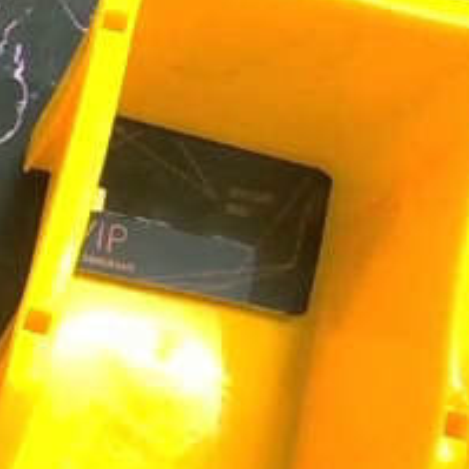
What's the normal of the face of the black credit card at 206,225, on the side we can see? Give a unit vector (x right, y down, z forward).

(0.39, -0.38, -0.84)

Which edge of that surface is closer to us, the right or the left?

left

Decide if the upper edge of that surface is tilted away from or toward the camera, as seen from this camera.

away

